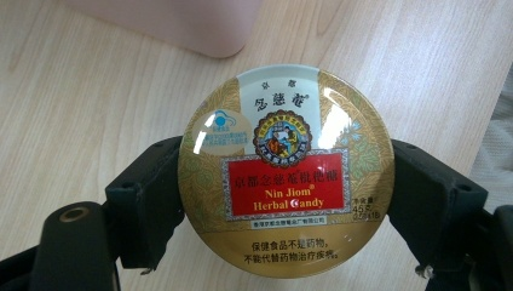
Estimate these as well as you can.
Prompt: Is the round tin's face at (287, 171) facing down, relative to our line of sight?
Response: yes

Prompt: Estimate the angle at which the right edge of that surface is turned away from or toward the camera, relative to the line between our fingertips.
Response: 2° toward

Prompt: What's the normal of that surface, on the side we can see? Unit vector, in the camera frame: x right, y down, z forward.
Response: [-0.03, 0.08, -1.00]

